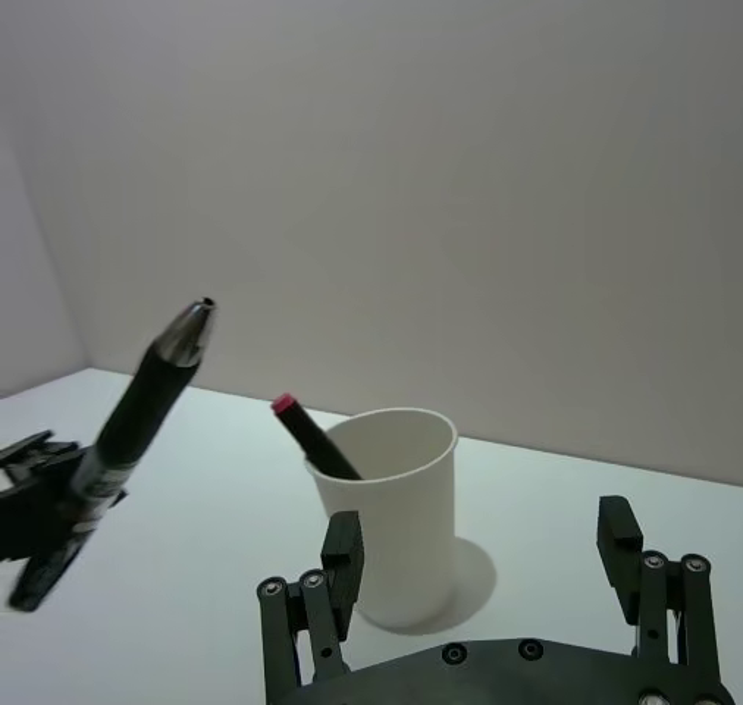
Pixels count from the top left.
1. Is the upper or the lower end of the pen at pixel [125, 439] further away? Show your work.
Ends: upper [205, 296]; lower [27, 611]
Axis, lower to upper (right, down, forward): (0.52, -0.63, -0.57)
Result: Lower.
